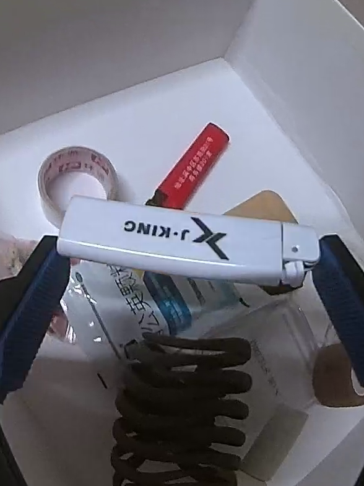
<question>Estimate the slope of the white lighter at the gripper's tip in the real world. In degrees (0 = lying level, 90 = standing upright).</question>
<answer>11 degrees.</answer>
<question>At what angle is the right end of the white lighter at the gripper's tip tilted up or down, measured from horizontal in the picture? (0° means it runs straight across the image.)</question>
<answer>8 degrees down.</answer>
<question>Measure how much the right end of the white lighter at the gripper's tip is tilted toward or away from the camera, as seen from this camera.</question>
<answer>2 degrees away.</answer>
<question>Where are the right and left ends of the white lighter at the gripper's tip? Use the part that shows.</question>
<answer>column 319, row 258 and column 59, row 224</answer>
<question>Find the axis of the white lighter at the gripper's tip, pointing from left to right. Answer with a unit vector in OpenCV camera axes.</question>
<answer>[0.99, 0.14, 0.01]</answer>
